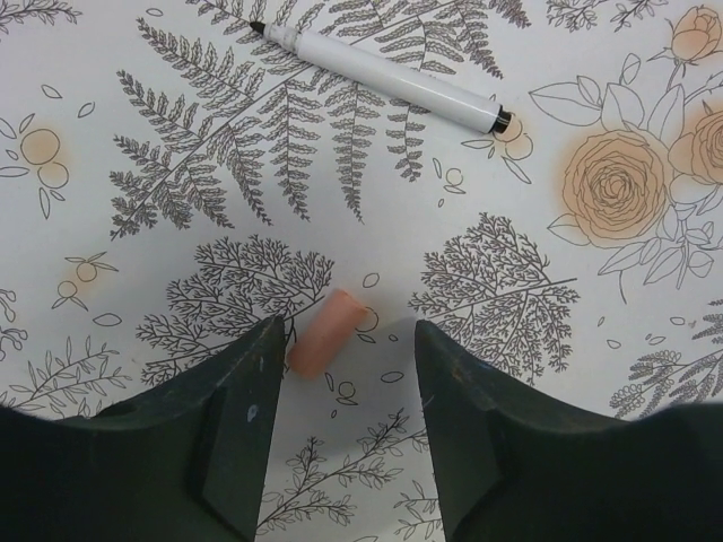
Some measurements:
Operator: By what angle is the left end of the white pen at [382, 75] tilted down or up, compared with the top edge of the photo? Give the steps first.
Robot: Ends: left [250, 23]; right [508, 125]
Result: 21° up
